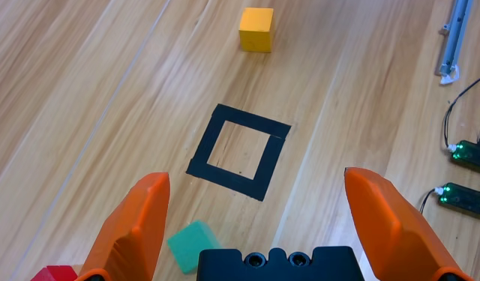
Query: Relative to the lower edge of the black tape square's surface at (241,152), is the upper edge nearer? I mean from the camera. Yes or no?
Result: no
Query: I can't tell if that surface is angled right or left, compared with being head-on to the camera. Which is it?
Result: left
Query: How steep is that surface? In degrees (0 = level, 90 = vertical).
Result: 0°
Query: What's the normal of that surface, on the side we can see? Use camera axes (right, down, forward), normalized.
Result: x=-0.16, y=-0.38, z=-0.91
